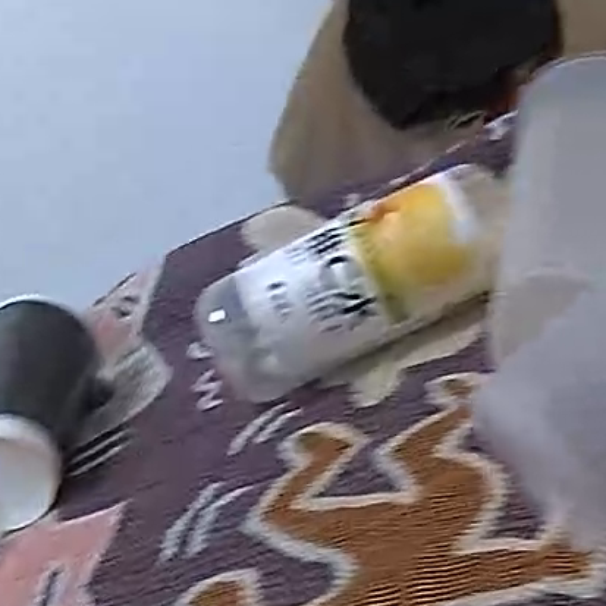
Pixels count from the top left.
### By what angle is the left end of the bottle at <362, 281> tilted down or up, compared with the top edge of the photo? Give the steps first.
Ends: left <215, 363>; right <512, 207>
Result: Down by 28°.

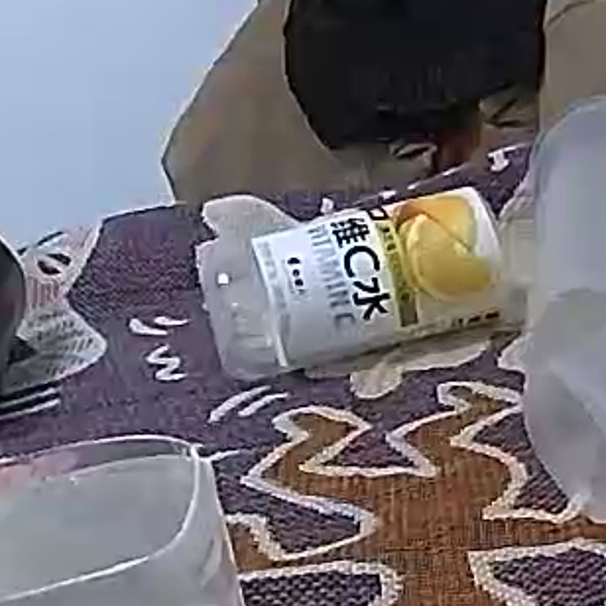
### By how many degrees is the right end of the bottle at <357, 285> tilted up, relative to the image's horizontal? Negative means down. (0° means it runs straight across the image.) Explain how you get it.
Ends: right <504, 249>; left <210, 322>
Result: 14

